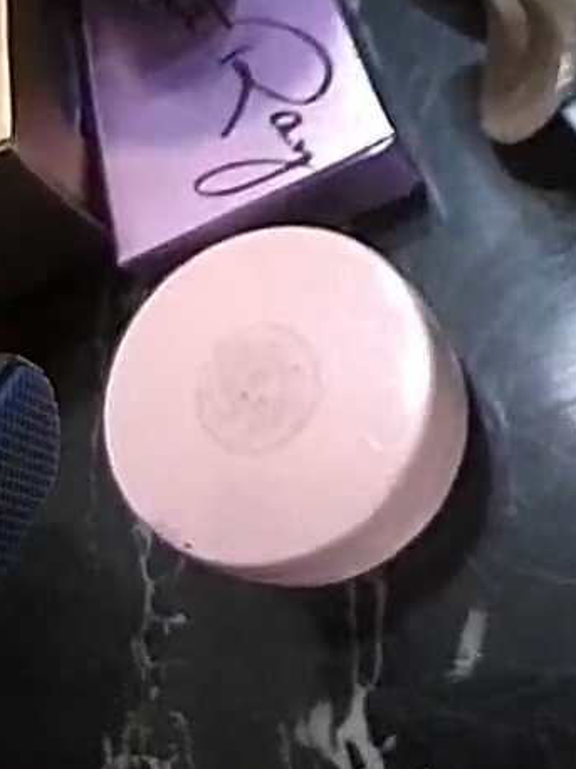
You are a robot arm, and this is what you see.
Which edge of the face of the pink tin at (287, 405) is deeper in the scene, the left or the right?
left
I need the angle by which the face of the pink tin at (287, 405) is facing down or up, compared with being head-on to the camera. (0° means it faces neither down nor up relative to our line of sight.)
18° up
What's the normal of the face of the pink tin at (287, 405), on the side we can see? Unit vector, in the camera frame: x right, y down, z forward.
(-0.42, -0.30, -0.86)
